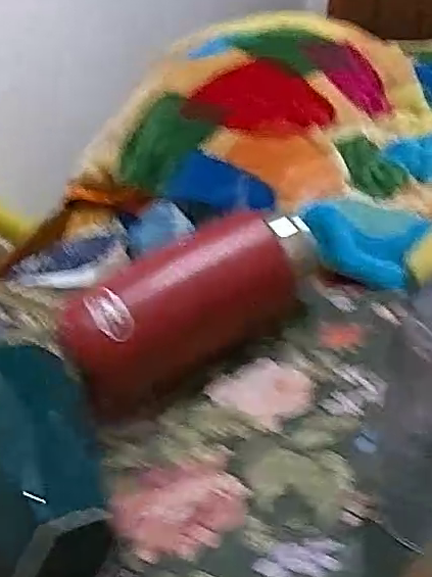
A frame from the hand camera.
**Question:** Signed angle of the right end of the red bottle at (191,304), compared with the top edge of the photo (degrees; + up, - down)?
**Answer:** 29

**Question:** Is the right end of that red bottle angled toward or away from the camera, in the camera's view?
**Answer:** Away

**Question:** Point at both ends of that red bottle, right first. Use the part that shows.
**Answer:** (314,243) and (75,377)

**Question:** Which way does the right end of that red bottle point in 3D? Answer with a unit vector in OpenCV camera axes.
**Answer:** x=0.84, y=-0.41, z=0.35

